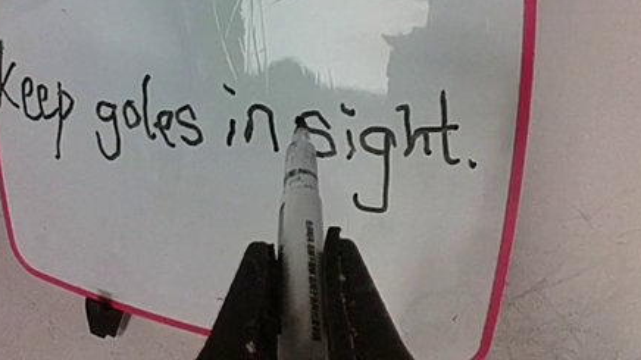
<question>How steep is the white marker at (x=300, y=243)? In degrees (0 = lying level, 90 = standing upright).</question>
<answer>26 degrees</answer>
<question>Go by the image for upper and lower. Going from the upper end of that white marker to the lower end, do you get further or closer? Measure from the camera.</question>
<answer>closer</answer>
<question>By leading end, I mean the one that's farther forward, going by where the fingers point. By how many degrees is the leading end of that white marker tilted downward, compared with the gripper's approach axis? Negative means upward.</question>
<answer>13</answer>
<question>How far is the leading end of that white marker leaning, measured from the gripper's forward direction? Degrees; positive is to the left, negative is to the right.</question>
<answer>-1</answer>
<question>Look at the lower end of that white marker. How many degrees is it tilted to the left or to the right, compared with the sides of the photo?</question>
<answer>left by 1 degree</answer>
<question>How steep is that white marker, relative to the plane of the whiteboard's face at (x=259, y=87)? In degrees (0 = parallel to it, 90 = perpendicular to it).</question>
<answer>71 degrees</answer>
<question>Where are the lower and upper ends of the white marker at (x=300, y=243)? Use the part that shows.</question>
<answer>(x=299, y=359) and (x=301, y=127)</answer>
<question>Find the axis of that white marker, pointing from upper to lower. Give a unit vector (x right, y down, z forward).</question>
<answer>x=0.03, y=0.54, z=-0.84</answer>
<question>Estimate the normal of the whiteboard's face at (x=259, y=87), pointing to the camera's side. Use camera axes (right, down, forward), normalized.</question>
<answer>x=-0.25, y=0.39, z=-0.89</answer>
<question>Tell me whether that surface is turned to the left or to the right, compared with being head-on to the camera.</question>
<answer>left</answer>
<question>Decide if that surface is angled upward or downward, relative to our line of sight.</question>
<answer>down</answer>
